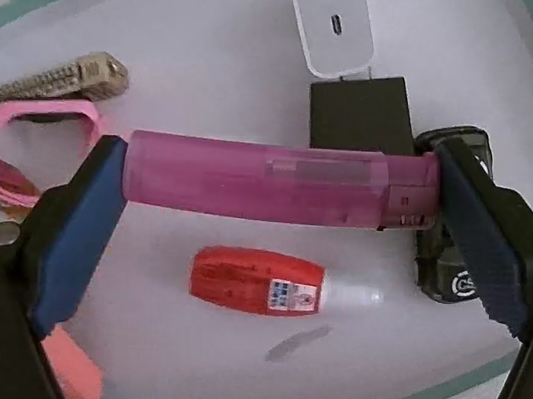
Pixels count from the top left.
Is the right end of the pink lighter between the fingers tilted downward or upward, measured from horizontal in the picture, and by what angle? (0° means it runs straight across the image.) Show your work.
Ends: right (438, 193); left (124, 164)
Result: Down by 5 deg.
